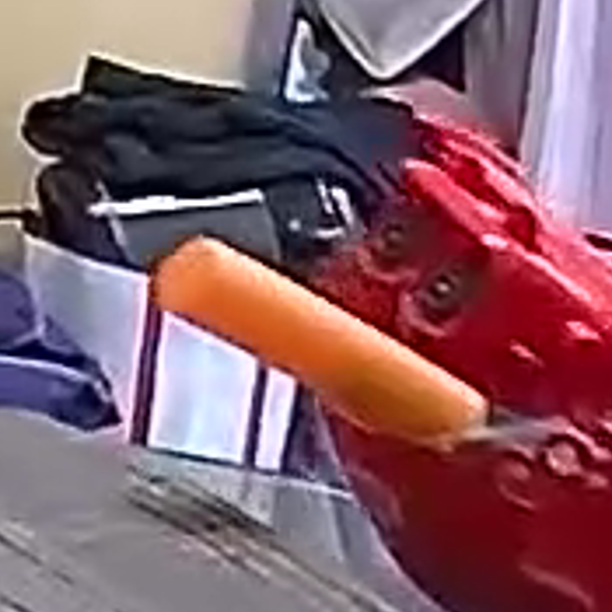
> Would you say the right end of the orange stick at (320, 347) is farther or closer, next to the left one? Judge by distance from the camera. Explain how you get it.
Ends: right (481, 440); left (155, 261)
Axis, left to right (right, down, forward): [0.80, 0.38, 0.47]
Result: Farther
